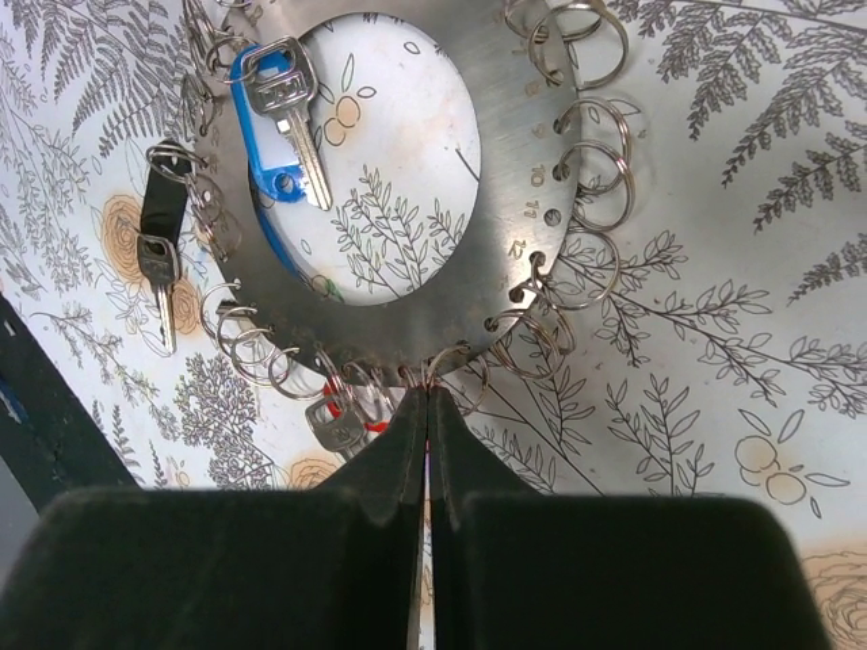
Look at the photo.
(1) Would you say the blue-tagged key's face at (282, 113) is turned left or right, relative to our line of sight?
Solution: left
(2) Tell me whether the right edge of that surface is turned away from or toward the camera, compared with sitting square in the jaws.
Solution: toward
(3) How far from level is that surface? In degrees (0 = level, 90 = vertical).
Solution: 14 degrees
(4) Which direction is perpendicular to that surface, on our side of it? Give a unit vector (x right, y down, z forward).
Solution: x=-0.27, y=0.26, z=-0.93
